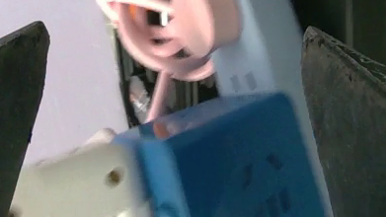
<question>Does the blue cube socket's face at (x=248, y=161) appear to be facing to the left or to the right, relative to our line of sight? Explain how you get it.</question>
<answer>Normal (right, down, forward): [0.44, -0.09, -0.89]
Result: To the right</answer>
